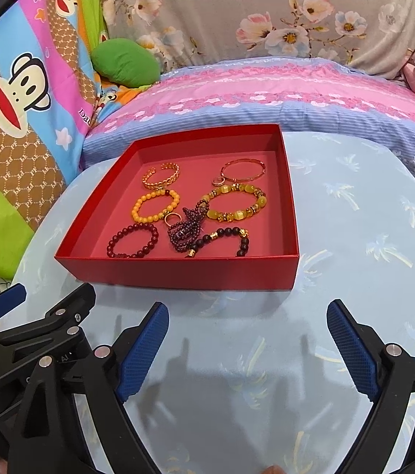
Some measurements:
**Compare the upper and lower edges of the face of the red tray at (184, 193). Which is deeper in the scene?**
Upper

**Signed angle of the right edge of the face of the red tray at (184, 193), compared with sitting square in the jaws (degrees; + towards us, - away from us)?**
5

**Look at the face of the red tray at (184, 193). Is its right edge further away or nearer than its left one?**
Nearer

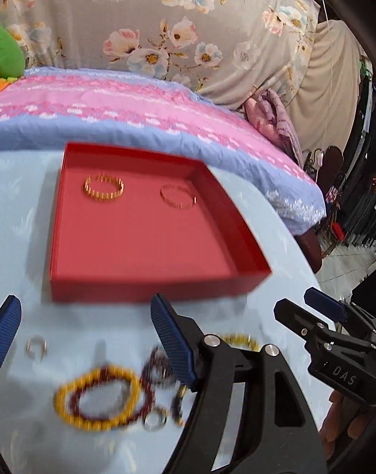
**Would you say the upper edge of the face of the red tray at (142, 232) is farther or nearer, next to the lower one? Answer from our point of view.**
Farther

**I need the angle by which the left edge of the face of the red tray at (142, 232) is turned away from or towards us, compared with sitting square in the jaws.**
Towards by 4°

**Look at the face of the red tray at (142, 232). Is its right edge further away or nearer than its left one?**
Further away

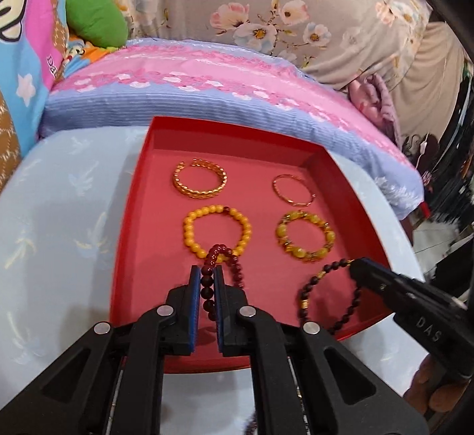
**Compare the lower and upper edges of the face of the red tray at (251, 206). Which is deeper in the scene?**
Upper

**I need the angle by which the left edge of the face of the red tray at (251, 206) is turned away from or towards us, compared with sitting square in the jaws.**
Towards by 9°

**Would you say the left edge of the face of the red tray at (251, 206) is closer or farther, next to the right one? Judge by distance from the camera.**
Closer

